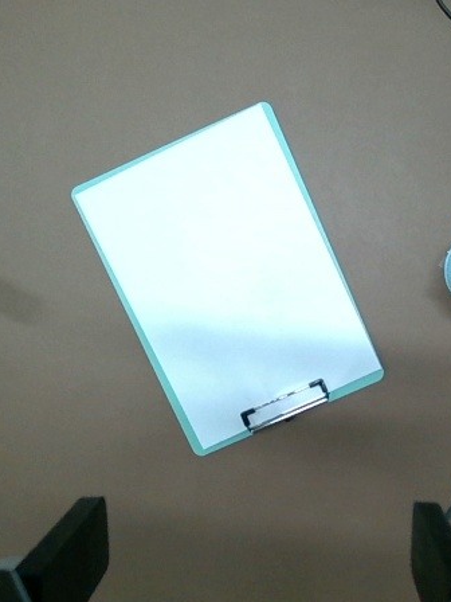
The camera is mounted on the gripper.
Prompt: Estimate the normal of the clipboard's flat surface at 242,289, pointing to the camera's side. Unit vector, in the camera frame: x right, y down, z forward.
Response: (-0.14, 0.06, -0.99)

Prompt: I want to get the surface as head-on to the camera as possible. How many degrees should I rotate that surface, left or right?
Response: turn it 6 degrees right

